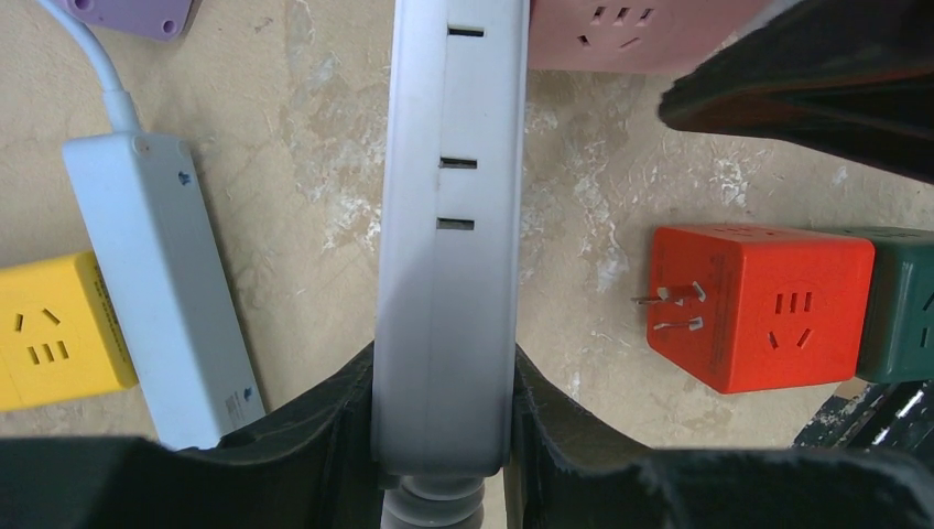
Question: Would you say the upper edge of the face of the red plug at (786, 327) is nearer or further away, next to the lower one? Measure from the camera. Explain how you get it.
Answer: Normal (right, down, forward): (0.15, 0.18, -0.97)
Result: nearer

